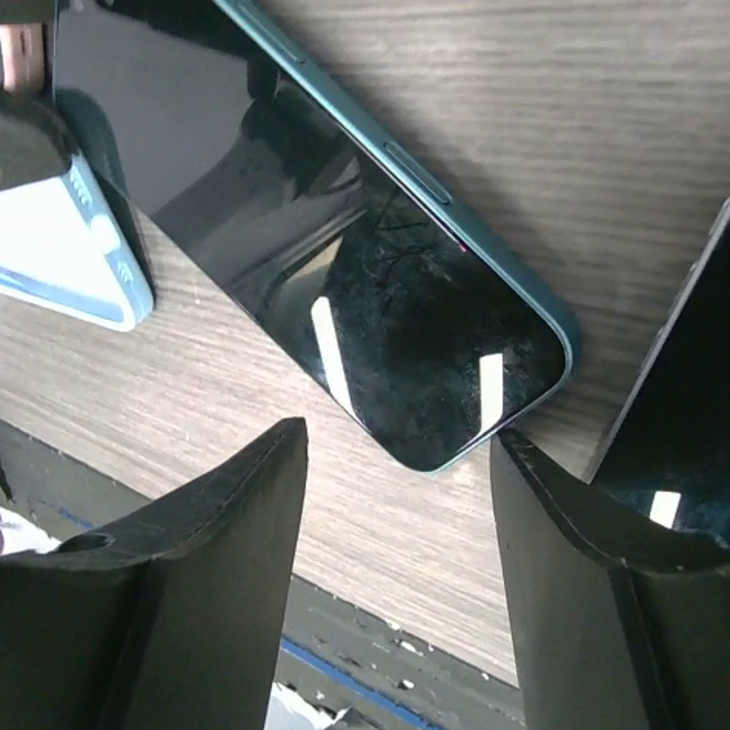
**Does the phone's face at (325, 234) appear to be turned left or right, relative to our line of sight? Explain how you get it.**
Normal (right, down, forward): (-0.55, 0.49, -0.68)
Result: left

